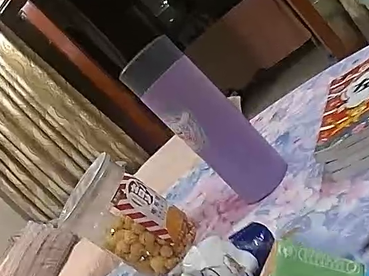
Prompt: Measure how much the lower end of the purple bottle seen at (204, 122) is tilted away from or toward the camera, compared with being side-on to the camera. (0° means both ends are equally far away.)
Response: away from the camera by 7°

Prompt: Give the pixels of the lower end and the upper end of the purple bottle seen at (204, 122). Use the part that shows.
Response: (271, 192) and (138, 53)

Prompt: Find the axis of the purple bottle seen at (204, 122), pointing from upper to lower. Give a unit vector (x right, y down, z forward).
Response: x=0.70, y=0.71, z=0.10

